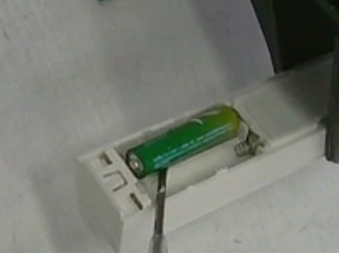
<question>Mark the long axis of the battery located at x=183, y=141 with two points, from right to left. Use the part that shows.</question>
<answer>x=239, y=115 and x=128, y=167</answer>
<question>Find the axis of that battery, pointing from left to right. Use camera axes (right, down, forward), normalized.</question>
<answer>x=0.77, y=-0.33, z=0.55</answer>
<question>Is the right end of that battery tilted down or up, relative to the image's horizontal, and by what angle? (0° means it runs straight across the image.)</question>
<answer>Up by 25°</answer>
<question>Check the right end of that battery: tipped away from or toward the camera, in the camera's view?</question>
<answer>Away</answer>
